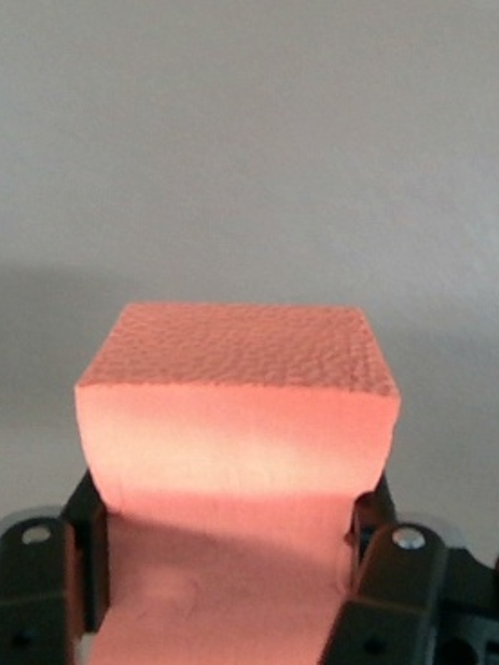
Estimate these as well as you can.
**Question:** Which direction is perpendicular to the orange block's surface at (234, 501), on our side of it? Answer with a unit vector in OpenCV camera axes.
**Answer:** (0.04, 0.26, -0.96)

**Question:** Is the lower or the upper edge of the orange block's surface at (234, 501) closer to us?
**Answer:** Upper.

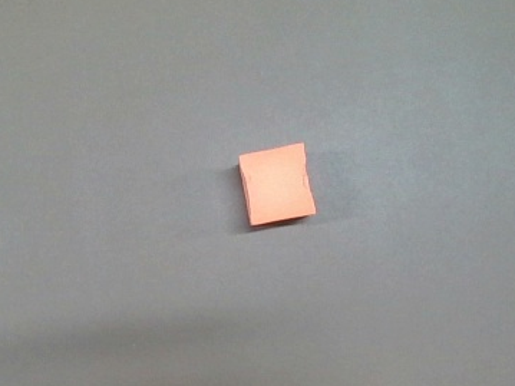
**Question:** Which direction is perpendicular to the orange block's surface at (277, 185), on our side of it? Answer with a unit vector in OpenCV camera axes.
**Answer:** (0.01, 0.06, -1.00)

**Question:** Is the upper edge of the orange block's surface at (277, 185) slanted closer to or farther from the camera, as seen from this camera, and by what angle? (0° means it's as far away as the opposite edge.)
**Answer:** Closer by 2 deg.

